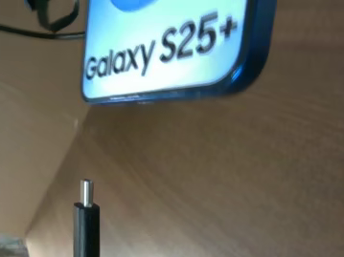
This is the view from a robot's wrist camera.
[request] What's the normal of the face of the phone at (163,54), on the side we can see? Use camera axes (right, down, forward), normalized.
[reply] (-0.70, -0.12, -0.70)
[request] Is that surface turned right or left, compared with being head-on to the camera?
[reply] left
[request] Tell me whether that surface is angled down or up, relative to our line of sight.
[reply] up
